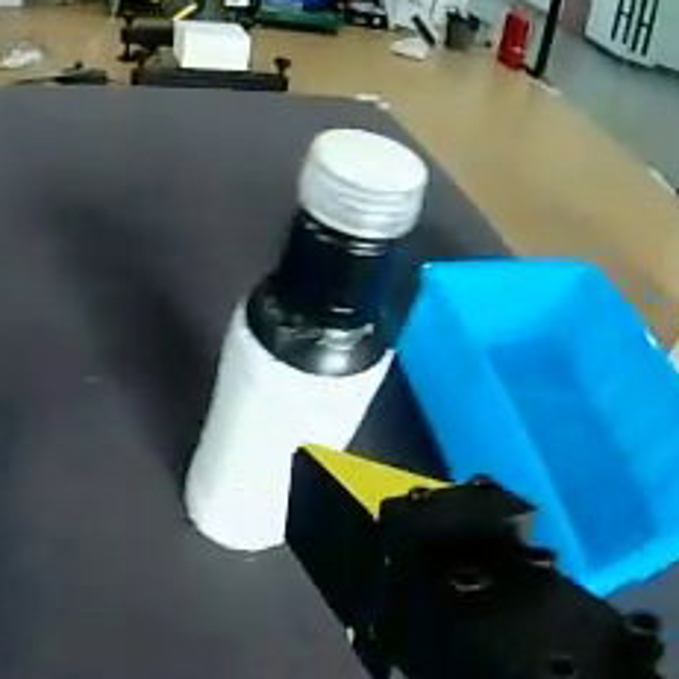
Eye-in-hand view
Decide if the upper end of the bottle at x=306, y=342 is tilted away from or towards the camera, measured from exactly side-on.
Towards.
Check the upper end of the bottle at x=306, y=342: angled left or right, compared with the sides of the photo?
Right.
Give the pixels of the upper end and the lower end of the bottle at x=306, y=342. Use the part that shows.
x=388, y=139 and x=206, y=538
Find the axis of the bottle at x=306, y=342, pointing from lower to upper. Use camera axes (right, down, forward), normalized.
(0.37, -0.75, -0.55)
